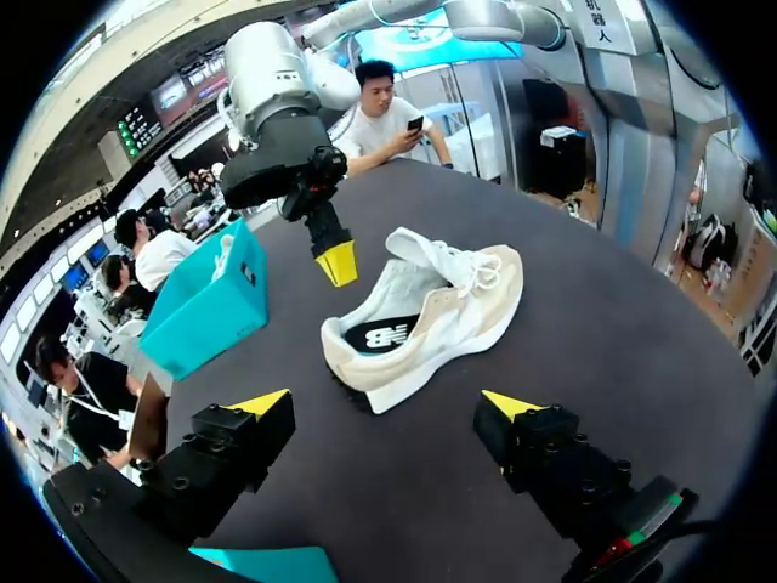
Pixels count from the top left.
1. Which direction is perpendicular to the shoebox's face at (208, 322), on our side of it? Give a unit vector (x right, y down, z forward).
x=0.43, y=0.54, z=-0.73
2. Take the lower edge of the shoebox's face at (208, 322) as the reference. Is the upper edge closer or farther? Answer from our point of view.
closer
